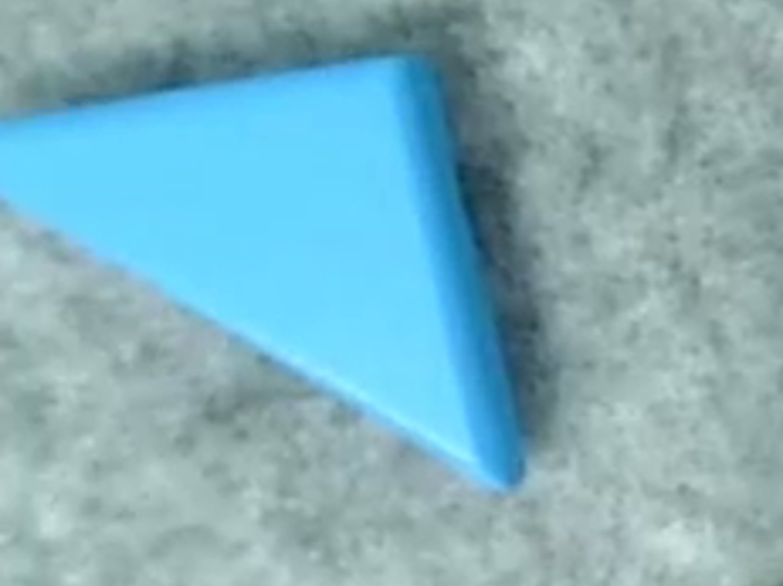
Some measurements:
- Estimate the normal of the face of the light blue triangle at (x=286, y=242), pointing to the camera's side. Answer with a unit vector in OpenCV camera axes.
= x=-0.36, y=0.18, z=-0.91
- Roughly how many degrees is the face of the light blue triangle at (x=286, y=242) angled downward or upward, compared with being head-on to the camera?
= Down by 9°
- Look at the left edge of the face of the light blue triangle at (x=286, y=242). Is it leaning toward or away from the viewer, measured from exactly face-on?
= Away
